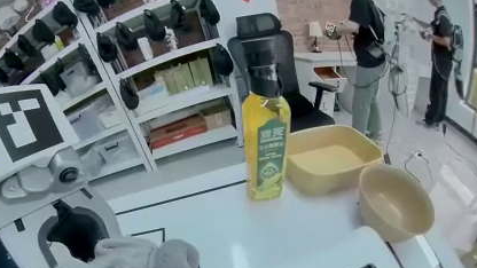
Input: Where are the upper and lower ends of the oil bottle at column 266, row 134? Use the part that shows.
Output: column 262, row 64 and column 263, row 200
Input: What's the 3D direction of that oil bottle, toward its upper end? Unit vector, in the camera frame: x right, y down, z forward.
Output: x=-0.08, y=-0.92, z=-0.39
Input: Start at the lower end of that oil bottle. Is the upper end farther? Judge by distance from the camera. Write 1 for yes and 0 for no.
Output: 0
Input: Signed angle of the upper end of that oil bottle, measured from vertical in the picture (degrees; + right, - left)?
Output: 0
